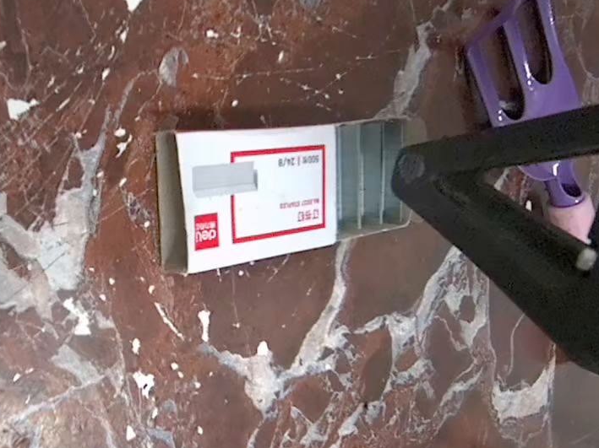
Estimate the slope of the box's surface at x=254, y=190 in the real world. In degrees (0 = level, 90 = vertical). 2°
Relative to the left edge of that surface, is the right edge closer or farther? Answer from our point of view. farther
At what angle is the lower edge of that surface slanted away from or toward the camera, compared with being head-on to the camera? 4° away
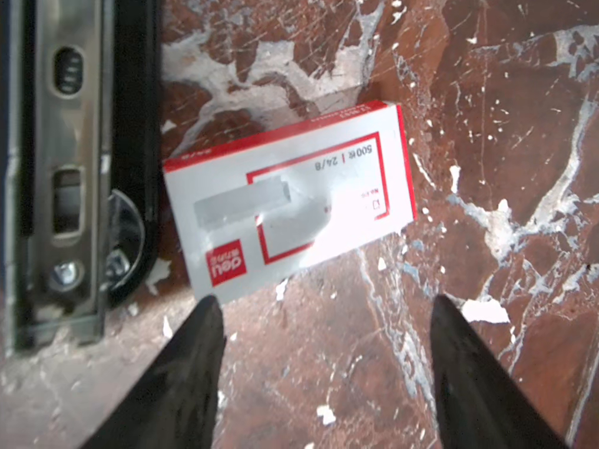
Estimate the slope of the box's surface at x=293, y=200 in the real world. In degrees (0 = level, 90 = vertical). 1°
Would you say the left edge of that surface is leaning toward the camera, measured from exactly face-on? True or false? true
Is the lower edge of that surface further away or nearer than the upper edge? further away
